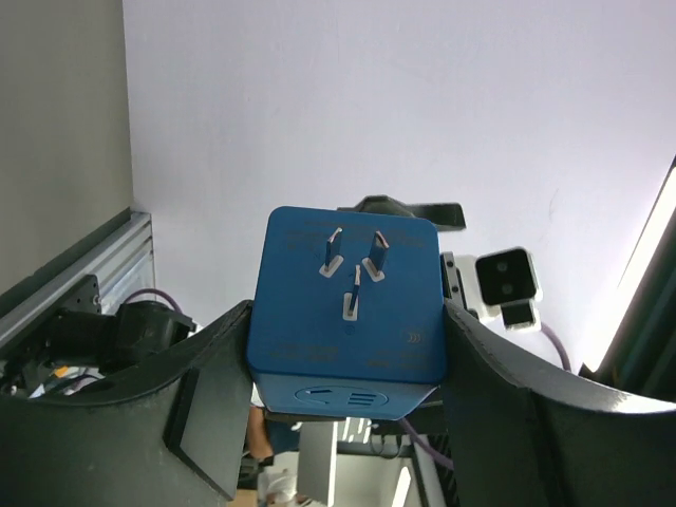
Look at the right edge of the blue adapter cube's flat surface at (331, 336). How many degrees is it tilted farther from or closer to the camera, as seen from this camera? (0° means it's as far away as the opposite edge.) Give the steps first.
Normal (right, down, forward): (0.10, -0.51, -0.86)
Result: 5 degrees farther from the camera.
